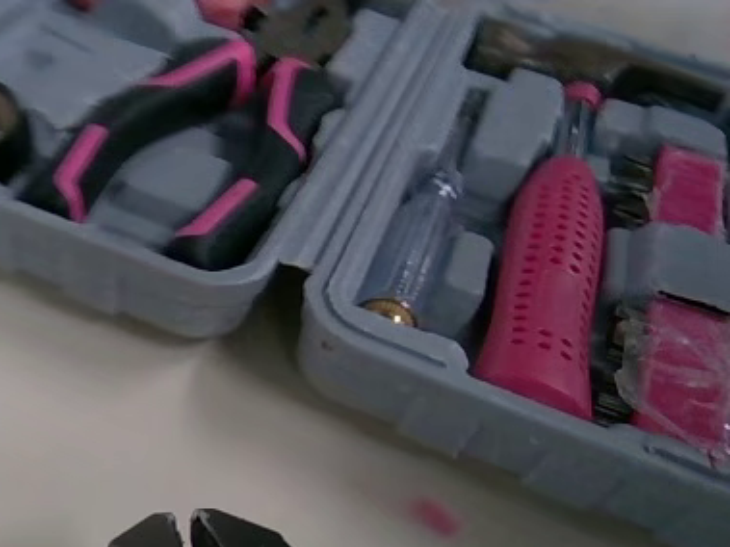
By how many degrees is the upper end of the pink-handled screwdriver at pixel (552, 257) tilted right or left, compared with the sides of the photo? right by 10 deg
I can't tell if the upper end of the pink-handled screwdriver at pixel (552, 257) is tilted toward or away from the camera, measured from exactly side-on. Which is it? away
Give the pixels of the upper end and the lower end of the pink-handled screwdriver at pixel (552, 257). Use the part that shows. (582, 82) and (526, 413)
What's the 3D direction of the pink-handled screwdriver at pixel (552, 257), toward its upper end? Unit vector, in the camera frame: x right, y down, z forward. [0.21, -0.50, 0.84]
